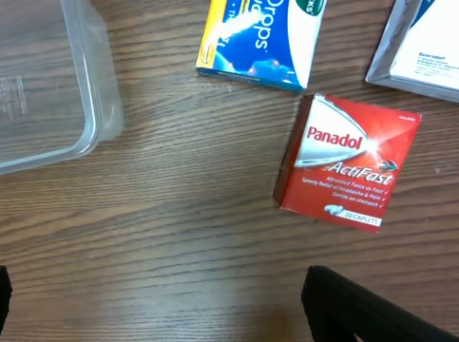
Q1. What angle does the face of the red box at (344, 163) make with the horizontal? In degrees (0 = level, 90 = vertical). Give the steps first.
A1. Normal (right, down, forward): x=0.04, y=0.12, z=-0.99
Up: x=0.04, y=0.13, z=-0.99
Result: 0 degrees.

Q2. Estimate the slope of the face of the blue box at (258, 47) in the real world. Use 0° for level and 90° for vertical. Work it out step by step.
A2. Normal (right, down, forward): x=0.03, y=0.16, z=-0.99
Up: x=0.04, y=0.13, z=-0.99
Result: 2 degrees.

